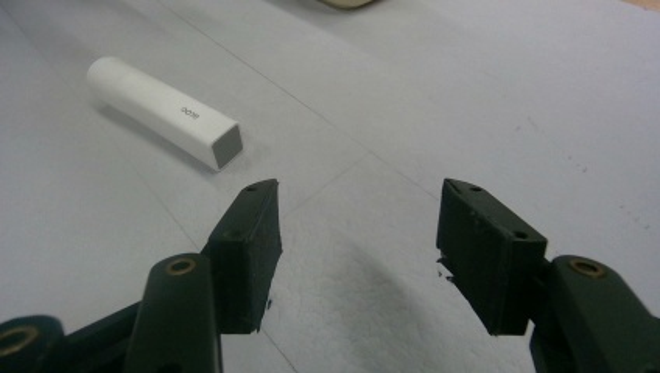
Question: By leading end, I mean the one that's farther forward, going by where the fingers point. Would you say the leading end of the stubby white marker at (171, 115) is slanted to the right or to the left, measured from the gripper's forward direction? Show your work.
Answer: Ends: left (91, 66); right (237, 155)
Axis, right to left (right, down, forward): x=-0.83, y=-0.49, z=0.27
Fingers: x=-0.01, y=-0.31, z=0.95
Result: Left

